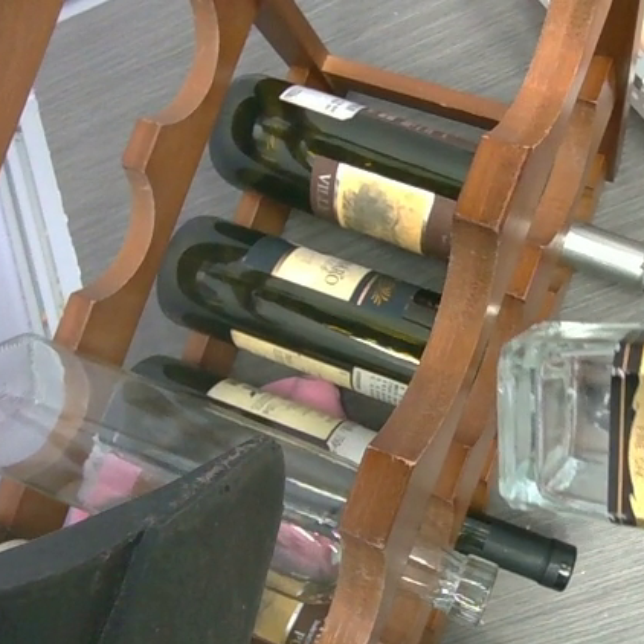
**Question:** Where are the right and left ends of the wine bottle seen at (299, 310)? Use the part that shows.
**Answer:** (420, 359) and (165, 256)

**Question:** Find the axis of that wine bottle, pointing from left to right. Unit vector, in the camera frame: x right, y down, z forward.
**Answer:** [0.88, 0.36, -0.32]

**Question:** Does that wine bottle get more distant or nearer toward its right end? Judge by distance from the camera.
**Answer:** Nearer.

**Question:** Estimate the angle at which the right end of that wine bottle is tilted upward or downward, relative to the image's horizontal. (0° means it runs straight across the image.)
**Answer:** Down by 22°.

